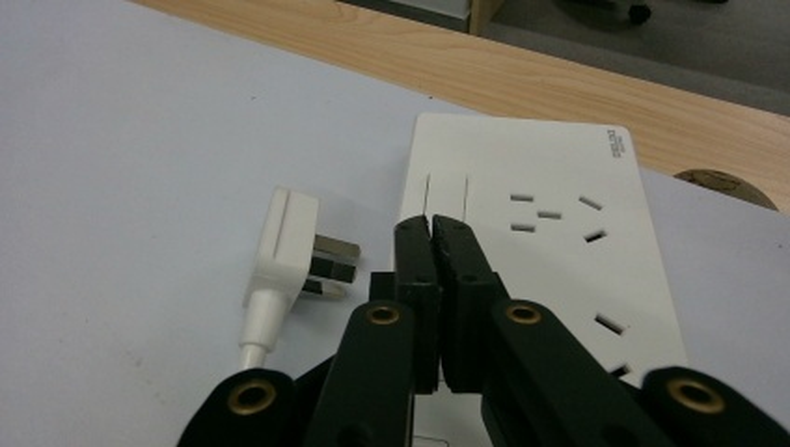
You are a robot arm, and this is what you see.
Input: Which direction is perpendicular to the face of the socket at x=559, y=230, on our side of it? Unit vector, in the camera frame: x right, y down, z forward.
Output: x=-0.04, y=-0.57, z=-0.82
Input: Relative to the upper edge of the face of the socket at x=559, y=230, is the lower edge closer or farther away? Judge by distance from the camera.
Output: closer
